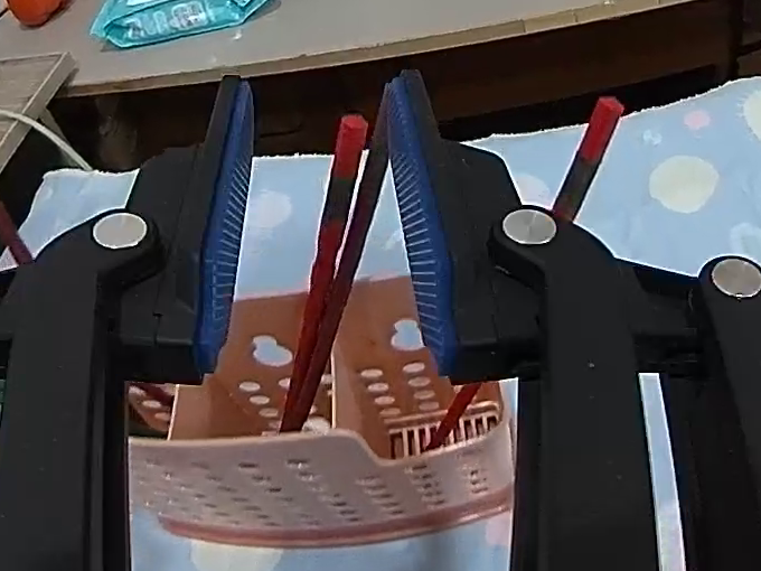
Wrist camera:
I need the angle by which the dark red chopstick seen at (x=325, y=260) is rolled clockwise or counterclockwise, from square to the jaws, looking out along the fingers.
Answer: CW by 9 degrees.
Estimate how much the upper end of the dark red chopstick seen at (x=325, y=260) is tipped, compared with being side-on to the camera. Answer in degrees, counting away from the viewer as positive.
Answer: -39
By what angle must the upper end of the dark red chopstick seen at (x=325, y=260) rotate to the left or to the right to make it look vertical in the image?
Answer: Turn it left by 13 degrees.
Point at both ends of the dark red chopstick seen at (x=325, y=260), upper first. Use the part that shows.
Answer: (x=356, y=114) and (x=291, y=403)
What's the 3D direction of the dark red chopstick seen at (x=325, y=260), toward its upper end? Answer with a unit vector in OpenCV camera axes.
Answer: [0.20, -0.77, -0.61]
